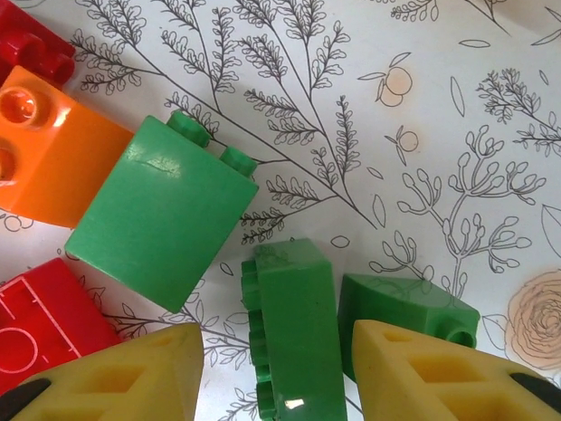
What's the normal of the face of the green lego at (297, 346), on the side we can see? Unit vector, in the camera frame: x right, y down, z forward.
(0.11, 0.09, -0.99)
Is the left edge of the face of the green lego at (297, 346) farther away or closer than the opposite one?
closer
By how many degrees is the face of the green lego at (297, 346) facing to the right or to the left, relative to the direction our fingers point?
right by 5°
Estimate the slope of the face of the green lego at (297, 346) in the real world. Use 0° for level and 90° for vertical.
1°
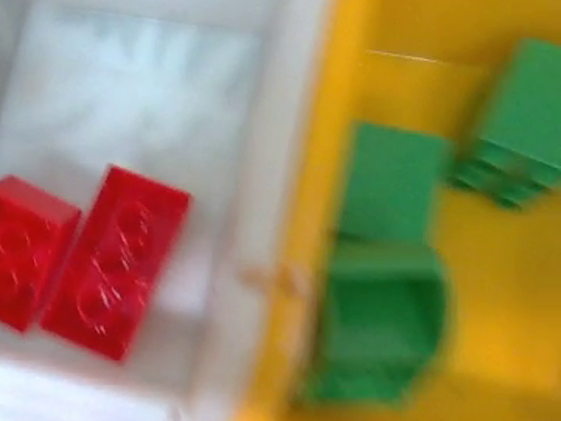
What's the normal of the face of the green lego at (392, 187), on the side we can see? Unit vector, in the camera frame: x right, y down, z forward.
(0.26, -0.37, -0.89)
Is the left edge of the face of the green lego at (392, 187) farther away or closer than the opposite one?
closer
